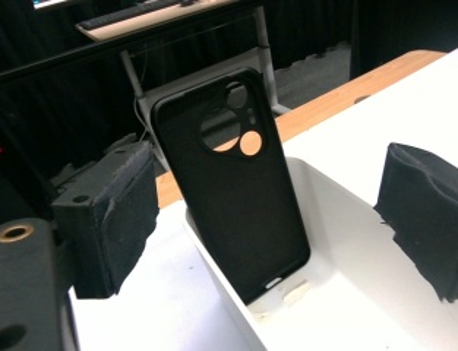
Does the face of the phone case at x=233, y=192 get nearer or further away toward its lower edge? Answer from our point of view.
further away
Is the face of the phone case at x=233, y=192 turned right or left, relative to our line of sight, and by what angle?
right by 25°
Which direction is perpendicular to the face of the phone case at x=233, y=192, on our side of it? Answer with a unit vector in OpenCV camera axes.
x=0.39, y=0.21, z=-0.90
